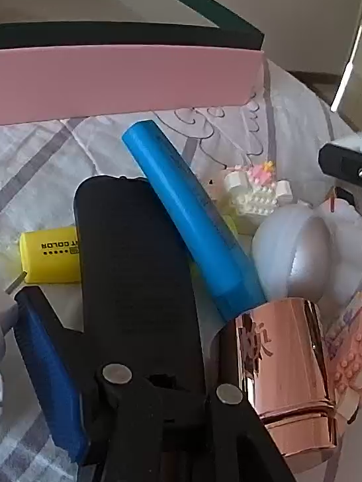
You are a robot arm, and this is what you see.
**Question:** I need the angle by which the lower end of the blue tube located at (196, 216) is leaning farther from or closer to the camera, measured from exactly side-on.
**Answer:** 2 degrees closer to the camera.

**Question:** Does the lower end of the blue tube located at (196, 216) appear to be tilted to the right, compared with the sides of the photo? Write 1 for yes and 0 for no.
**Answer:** 1

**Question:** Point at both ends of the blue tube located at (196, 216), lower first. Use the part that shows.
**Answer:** (246, 315) and (135, 122)

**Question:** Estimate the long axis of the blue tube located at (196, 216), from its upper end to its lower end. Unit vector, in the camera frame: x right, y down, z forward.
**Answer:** (0.53, 0.85, -0.01)

